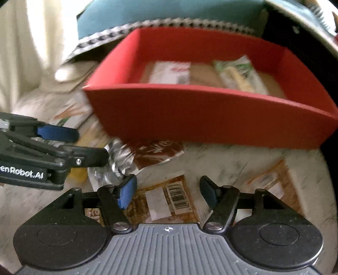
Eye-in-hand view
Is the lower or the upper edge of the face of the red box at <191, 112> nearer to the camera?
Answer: The upper edge.
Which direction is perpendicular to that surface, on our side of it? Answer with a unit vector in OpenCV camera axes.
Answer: x=-0.10, y=0.83, z=-0.54
